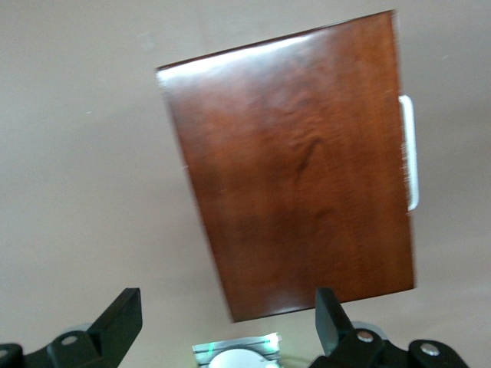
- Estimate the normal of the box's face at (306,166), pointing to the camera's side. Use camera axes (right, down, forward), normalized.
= [-0.02, 0.27, -0.96]
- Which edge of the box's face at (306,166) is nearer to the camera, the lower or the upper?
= the upper edge
